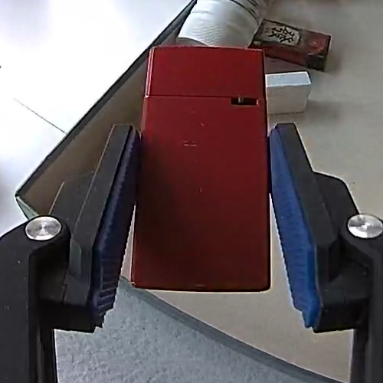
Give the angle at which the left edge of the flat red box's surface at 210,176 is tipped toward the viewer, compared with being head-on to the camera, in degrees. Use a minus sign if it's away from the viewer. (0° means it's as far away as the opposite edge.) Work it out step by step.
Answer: Normal (right, down, forward): x=-0.01, y=-0.14, z=-0.99
Result: 2
